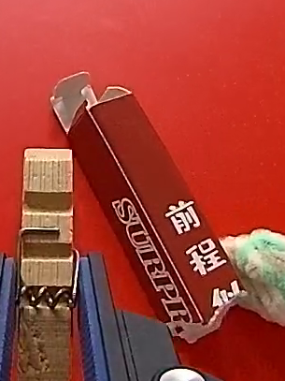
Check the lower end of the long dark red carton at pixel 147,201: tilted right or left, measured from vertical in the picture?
Right.

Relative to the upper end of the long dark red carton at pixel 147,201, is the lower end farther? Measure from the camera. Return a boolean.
False

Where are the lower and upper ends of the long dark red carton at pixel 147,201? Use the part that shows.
215,331 and 76,72

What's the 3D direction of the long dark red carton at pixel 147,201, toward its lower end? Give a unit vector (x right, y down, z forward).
(0.45, 0.84, -0.31)

